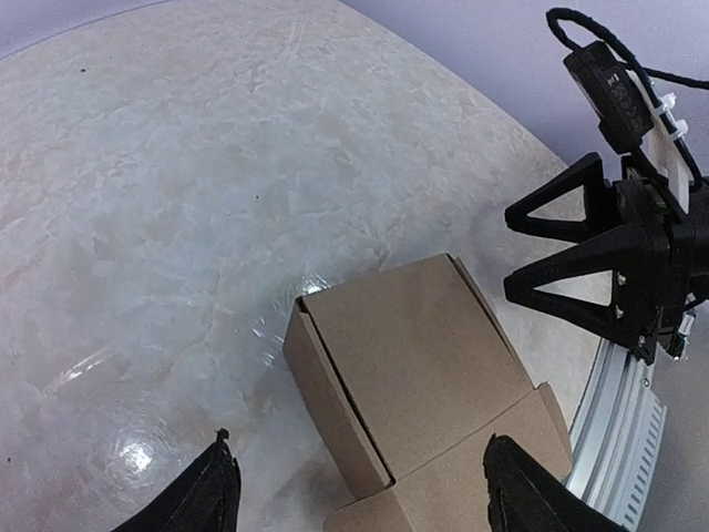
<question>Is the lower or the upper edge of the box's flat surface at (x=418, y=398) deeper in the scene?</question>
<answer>Upper.</answer>
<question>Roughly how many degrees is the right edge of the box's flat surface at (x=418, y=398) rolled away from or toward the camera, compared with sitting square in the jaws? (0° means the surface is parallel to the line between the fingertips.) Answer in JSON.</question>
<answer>{"direction": "away", "degrees": 18}</answer>
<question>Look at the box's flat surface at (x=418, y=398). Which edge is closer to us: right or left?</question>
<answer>Left.</answer>
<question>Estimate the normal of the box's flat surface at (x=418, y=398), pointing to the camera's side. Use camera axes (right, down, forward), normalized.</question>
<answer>x=0.28, y=-0.54, z=-0.79</answer>
